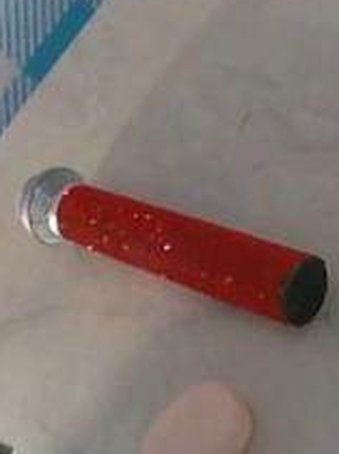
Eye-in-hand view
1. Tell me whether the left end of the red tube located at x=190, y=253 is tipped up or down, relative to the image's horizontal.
Up.
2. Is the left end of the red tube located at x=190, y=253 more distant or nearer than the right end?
More distant.
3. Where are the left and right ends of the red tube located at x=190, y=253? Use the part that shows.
x=56, y=204 and x=322, y=301
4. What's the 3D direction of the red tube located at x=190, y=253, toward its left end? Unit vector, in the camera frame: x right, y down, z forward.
(-0.71, -0.24, 0.67)
